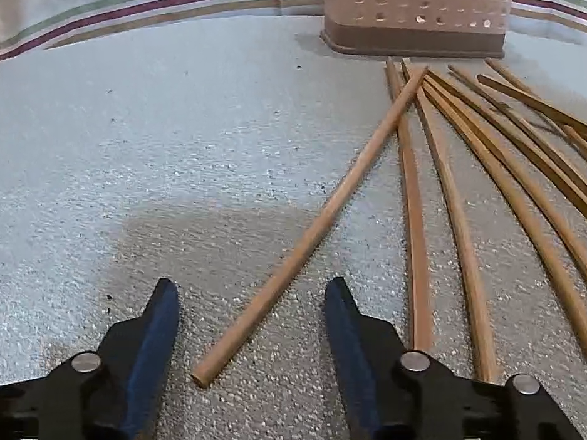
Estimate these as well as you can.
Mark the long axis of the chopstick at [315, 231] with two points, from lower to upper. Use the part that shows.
[198, 385] and [421, 71]
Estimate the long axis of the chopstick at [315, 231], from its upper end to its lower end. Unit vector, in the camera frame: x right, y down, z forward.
x=-0.50, y=0.63, z=-0.60
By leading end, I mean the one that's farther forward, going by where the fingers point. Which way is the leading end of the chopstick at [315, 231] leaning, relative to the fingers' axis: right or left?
right
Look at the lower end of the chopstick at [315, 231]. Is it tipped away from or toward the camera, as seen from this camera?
toward the camera
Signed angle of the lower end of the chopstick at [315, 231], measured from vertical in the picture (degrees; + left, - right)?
35
